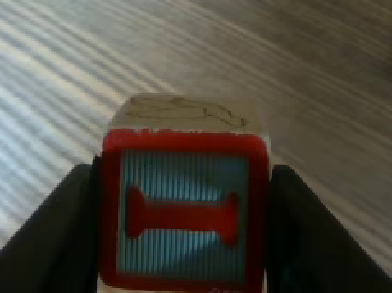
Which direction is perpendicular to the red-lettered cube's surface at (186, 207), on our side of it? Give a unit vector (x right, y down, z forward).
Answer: (-0.03, 0.24, -0.97)
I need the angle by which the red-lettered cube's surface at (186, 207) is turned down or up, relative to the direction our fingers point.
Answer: 26° up.
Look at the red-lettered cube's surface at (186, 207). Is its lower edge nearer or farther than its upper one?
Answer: Farther.
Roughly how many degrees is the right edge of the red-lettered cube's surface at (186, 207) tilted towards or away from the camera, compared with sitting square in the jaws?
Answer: 3° towards the camera.
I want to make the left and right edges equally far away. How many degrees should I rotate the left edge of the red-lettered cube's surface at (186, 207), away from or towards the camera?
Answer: Turn it 3° towards the camera.
